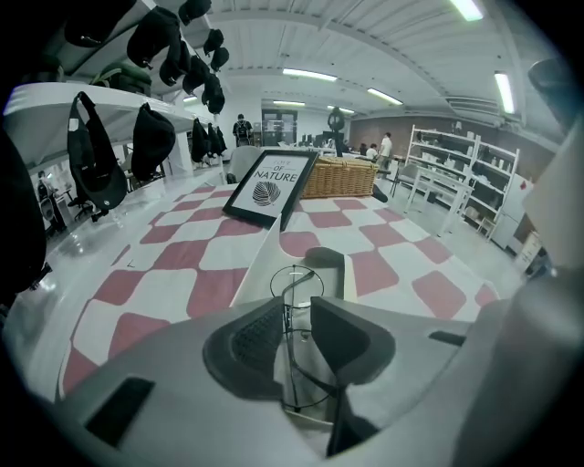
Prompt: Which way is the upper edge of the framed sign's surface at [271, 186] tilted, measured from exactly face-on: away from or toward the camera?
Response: Away from the camera.

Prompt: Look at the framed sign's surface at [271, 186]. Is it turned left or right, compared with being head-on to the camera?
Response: Left.

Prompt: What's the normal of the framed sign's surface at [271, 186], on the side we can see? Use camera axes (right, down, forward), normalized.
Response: [-0.21, -0.40, -0.89]

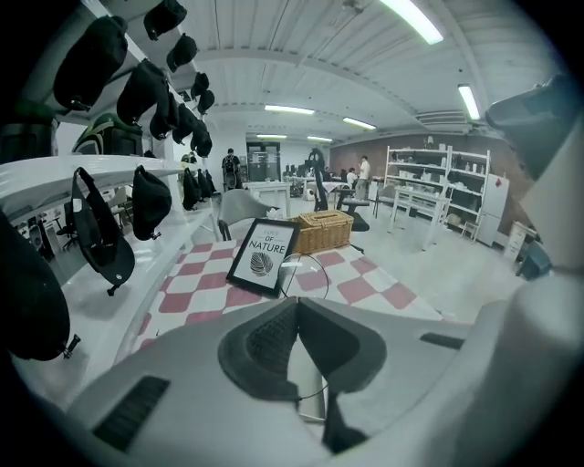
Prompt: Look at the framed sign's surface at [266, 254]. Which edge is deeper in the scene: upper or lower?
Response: The upper edge.

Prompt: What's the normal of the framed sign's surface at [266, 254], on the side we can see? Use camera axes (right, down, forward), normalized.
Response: [-0.19, -0.54, -0.82]

